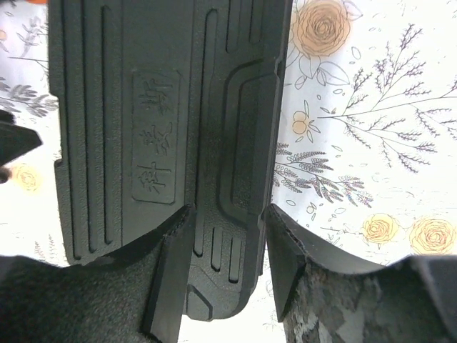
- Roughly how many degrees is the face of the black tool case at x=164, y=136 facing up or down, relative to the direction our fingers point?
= up by 38°
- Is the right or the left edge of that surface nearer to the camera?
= right
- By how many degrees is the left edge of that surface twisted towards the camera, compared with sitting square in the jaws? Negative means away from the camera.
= -8
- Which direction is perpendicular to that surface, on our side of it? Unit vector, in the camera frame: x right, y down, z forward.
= [-0.16, 0.19, -0.97]
